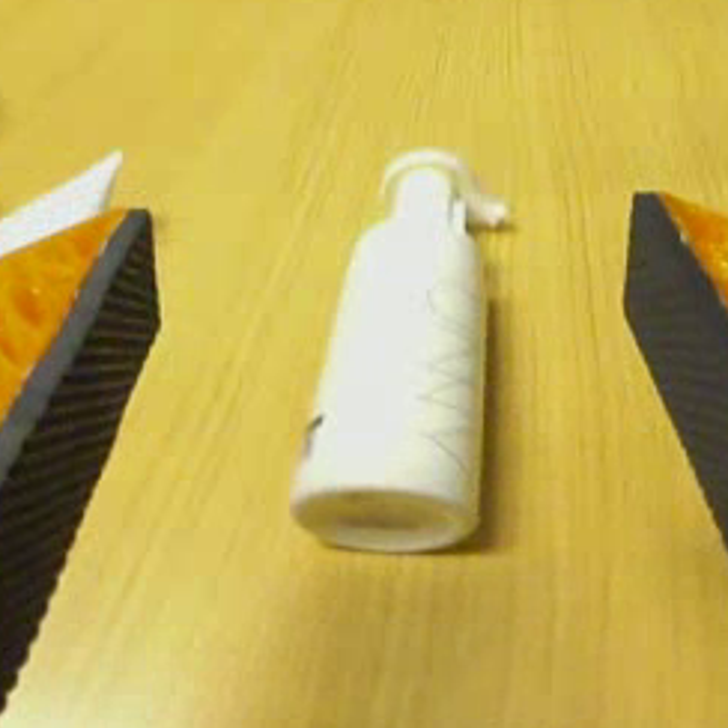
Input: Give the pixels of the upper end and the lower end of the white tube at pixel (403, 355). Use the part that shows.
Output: (430, 152) and (374, 550)
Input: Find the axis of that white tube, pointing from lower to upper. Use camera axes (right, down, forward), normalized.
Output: (0.11, -0.67, 0.73)
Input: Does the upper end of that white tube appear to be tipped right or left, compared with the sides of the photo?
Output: right
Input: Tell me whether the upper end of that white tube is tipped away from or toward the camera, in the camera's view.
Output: away
